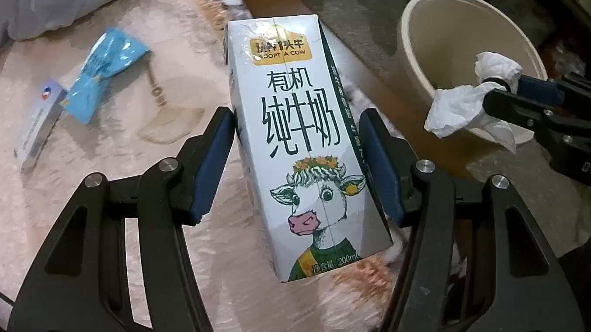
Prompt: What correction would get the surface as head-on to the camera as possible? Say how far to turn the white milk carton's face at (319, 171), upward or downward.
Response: turn it 6 deg downward

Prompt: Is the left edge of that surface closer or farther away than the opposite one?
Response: closer

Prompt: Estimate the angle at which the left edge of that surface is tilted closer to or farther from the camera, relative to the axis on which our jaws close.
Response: 8 deg closer to the camera

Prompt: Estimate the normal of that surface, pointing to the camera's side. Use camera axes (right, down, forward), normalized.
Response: x=0.14, y=-0.12, z=-0.98

